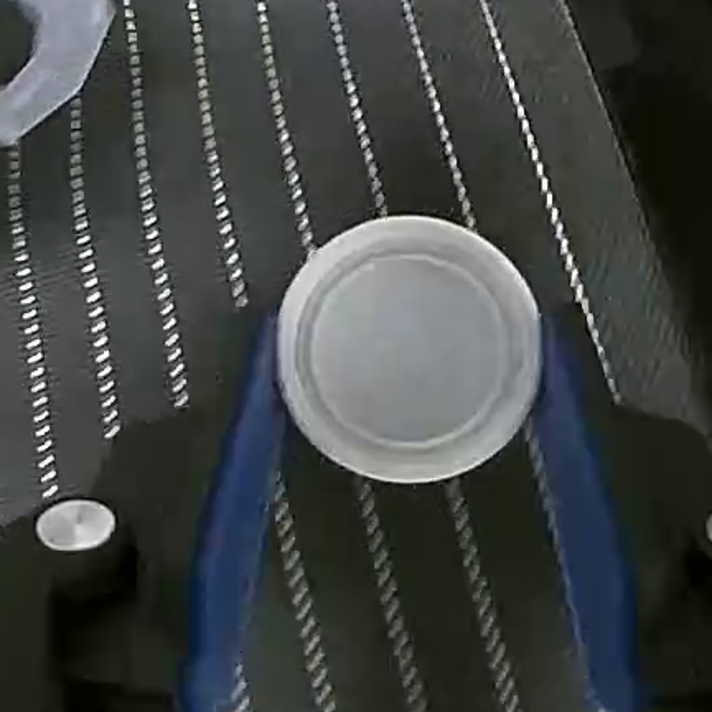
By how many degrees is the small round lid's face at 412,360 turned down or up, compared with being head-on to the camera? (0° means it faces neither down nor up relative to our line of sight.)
down by 5 deg
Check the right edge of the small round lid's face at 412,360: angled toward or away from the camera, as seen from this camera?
toward
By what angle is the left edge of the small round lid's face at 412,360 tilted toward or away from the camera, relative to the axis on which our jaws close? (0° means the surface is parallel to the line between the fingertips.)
away by 12 deg
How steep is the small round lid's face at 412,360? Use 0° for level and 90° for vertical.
18 deg
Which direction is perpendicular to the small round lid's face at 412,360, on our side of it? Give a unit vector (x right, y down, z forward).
[-0.24, 0.09, -0.97]
